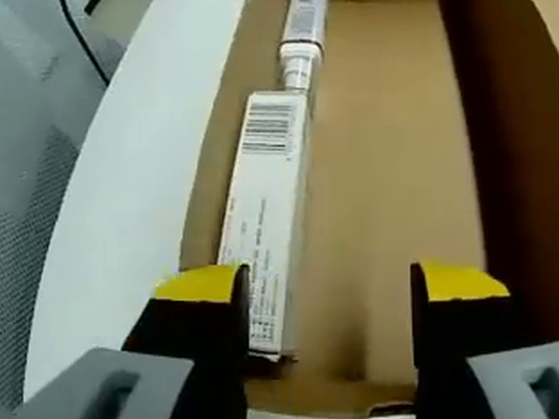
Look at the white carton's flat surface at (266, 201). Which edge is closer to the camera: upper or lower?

the lower edge

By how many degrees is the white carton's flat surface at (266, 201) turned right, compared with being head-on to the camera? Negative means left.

-11

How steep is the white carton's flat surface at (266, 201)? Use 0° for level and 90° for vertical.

2°

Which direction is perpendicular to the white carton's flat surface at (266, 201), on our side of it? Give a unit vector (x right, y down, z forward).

[-0.15, -0.35, -0.92]

